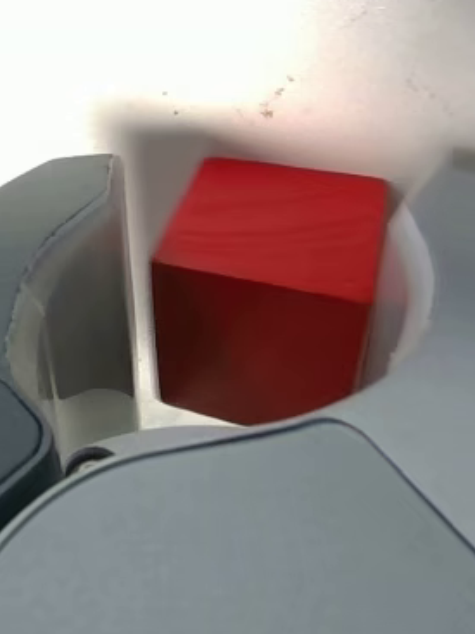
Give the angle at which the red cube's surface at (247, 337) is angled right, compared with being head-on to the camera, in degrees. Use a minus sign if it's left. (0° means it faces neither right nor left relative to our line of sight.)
-17
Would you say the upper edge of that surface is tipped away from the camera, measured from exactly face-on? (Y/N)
N
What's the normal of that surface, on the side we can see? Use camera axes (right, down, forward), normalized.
(-0.24, 0.60, -0.77)
